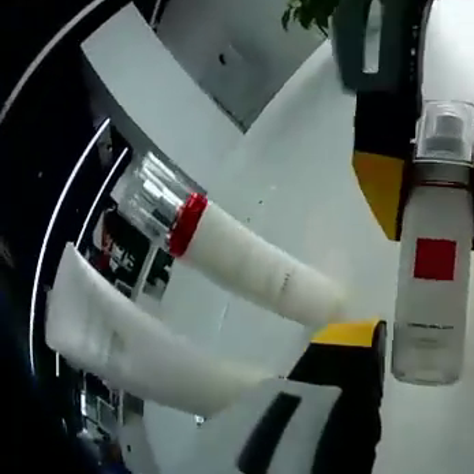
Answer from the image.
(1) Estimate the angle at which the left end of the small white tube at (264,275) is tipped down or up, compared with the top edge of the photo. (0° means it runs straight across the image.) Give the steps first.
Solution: Ends: left (194,227); right (340,315)
Result: 31° up
